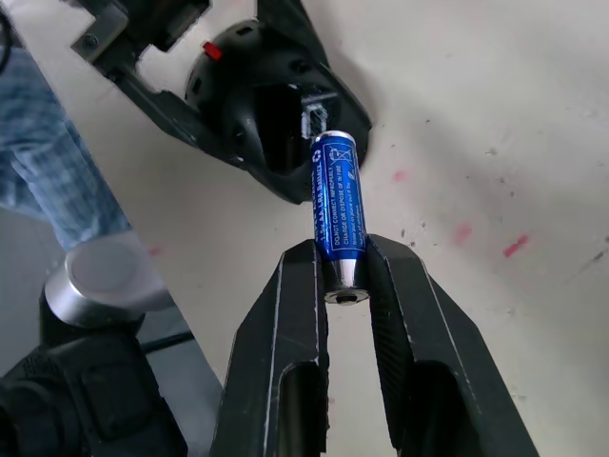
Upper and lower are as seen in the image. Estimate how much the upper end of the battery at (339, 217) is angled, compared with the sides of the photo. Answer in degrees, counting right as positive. -6
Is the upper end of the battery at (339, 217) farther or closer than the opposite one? farther
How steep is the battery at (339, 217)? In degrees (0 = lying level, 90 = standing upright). 16°
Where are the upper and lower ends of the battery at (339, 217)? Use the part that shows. (330, 130) and (347, 304)
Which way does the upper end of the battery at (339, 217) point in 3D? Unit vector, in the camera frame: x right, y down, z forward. [-0.04, -0.87, 0.50]
